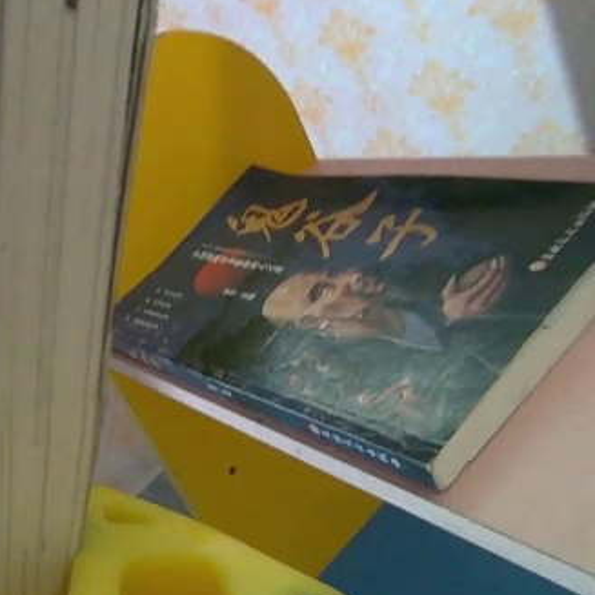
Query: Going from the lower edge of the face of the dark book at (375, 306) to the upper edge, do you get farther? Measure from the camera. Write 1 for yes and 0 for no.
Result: 1
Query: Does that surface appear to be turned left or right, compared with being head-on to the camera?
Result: left
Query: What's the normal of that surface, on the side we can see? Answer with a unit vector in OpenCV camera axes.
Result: x=-0.38, y=-0.73, z=-0.56
